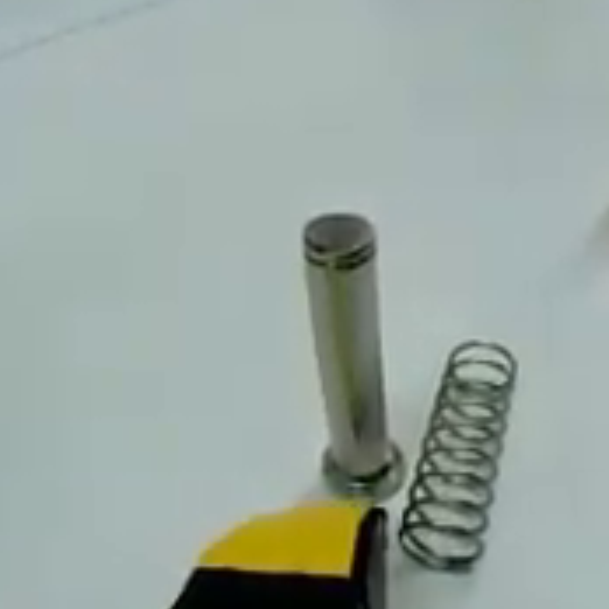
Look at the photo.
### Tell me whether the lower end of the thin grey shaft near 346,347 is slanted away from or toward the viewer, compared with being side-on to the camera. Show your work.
Ends: lower 362,478; upper 336,214
Axis, upper to lower (right, down, forward): [0.09, 0.77, 0.63]
Result: Away from the viewer.

